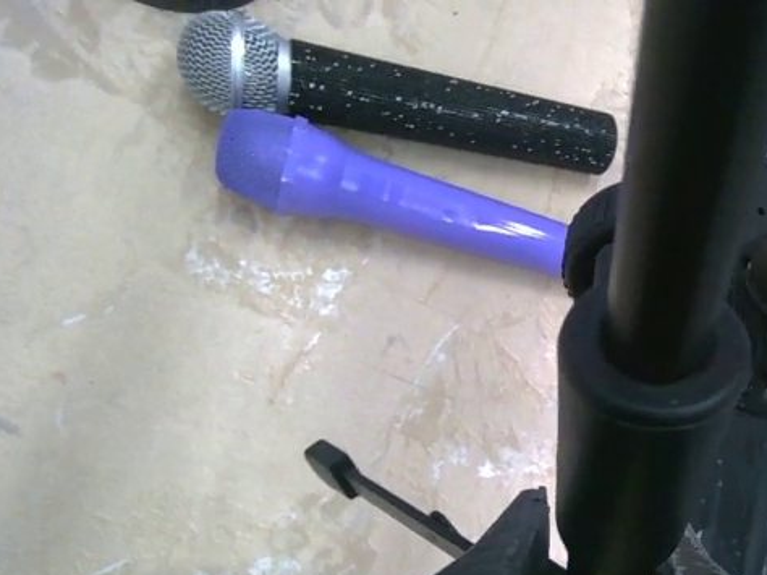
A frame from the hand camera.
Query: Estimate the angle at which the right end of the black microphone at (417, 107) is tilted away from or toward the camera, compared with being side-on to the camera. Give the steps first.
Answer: Ends: right (615, 149); left (178, 56)
Axis, left to right (right, down, forward): (0.98, 0.06, 0.19)
Result: away by 13 deg
